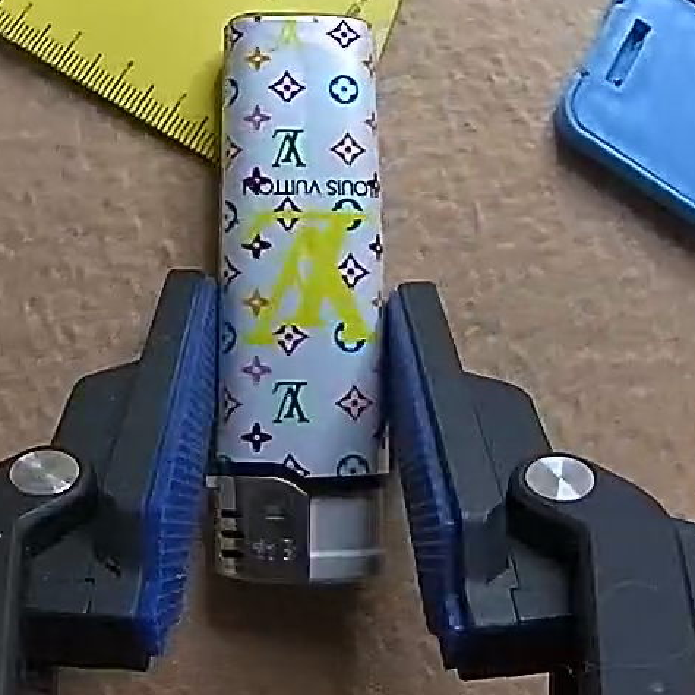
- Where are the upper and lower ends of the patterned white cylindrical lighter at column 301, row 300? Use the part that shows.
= column 304, row 15 and column 298, row 583
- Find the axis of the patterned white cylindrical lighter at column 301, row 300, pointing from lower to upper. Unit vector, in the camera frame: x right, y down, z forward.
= (0.00, -0.99, 0.13)
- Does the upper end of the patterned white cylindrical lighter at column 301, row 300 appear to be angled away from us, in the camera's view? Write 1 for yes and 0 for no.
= 1
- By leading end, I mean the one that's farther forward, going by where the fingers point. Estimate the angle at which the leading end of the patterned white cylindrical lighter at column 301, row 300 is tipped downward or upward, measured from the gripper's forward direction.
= Up by 49 degrees.
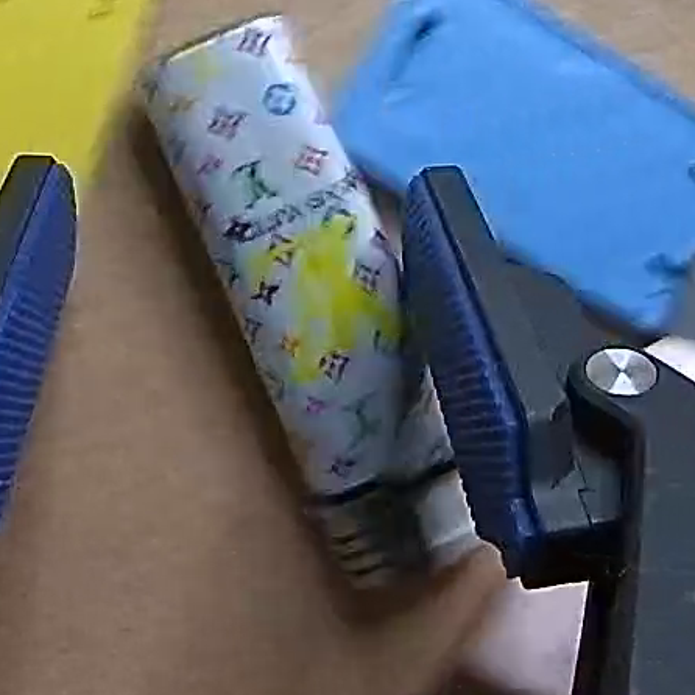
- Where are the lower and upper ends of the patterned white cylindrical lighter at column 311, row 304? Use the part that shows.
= column 414, row 570 and column 211, row 33
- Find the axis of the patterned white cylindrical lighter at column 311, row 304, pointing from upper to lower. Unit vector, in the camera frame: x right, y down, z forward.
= (0.35, 0.93, 0.12)
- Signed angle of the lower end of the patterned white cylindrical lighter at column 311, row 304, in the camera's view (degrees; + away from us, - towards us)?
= 4
